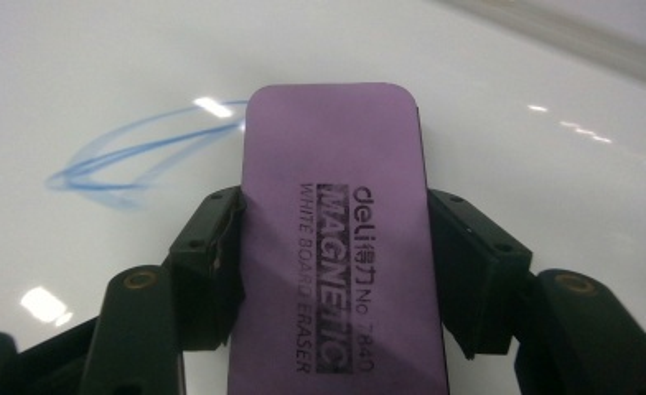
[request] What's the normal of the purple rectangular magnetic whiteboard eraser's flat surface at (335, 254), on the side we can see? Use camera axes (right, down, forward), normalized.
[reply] x=0.01, y=-0.27, z=-0.96
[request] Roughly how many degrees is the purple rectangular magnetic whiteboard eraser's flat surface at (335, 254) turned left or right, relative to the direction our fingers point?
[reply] Left by 5°
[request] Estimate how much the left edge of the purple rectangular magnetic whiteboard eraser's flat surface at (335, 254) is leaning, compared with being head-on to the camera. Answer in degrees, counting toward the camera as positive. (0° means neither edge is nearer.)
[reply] 2
